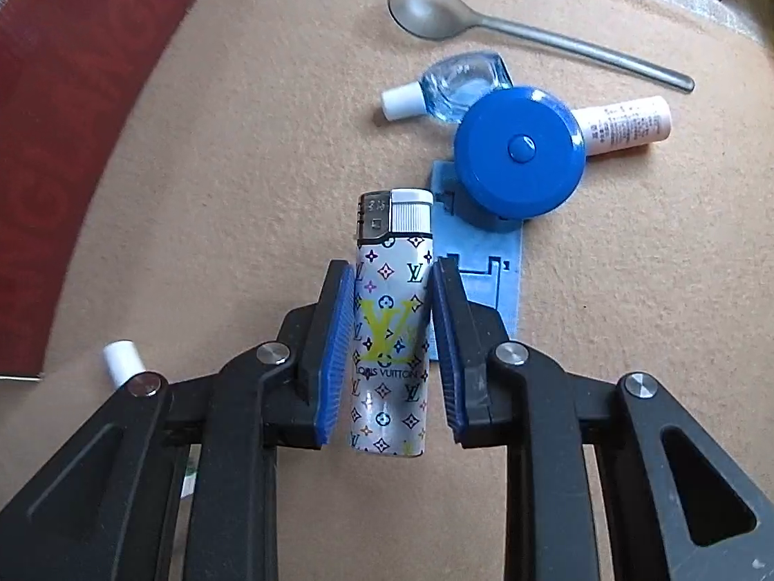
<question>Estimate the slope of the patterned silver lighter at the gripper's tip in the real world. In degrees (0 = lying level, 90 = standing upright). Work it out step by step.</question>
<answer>Ends: upper (396, 188); lower (385, 455)
Axis, lower to upper (right, down, forward): x=0.04, y=-1.00, z=-0.08
Up: x=-0.08, y=-0.11, z=-0.99
Result: 11 degrees</answer>
